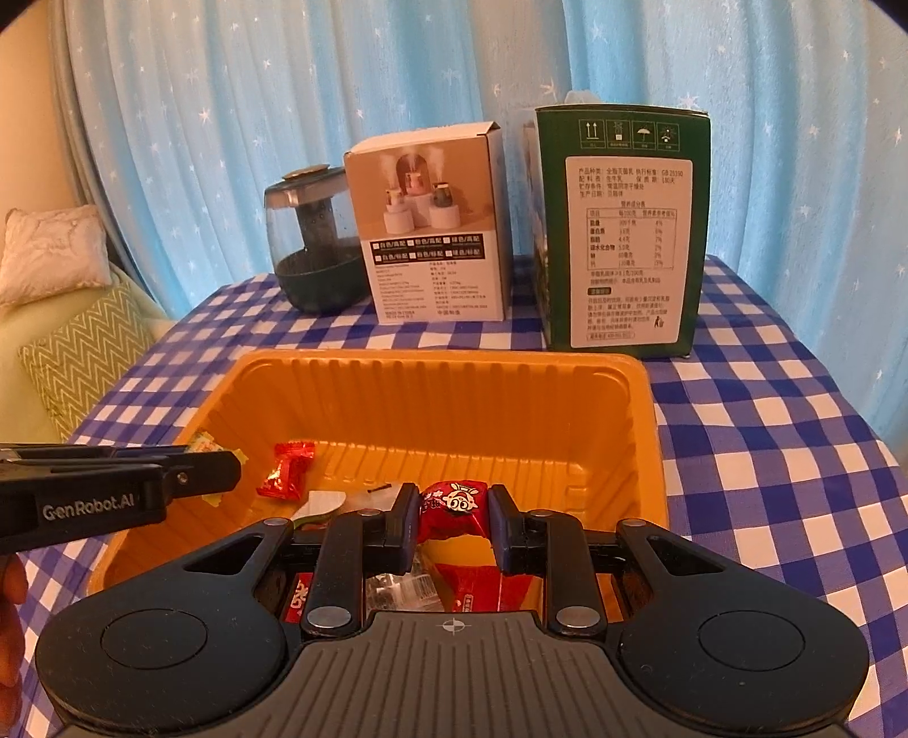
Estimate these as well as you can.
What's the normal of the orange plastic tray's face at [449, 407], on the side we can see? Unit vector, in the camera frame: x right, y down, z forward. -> (-0.25, 0.42, -0.87)
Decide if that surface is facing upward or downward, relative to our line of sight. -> Downward.
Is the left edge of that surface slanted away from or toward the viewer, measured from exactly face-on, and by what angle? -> 17° away from the viewer.
